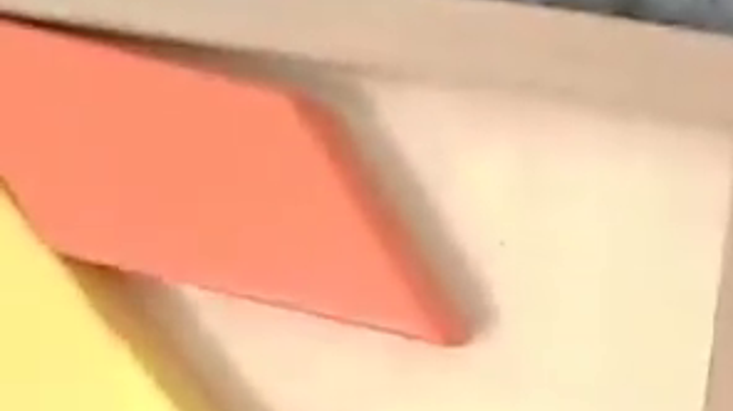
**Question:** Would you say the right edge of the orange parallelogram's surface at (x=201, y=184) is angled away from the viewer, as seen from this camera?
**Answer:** no

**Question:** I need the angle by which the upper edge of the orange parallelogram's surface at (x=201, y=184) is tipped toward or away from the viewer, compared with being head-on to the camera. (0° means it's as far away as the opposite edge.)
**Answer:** away by 3°

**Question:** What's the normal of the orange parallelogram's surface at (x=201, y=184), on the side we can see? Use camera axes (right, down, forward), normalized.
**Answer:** x=-0.35, y=-0.05, z=-0.94

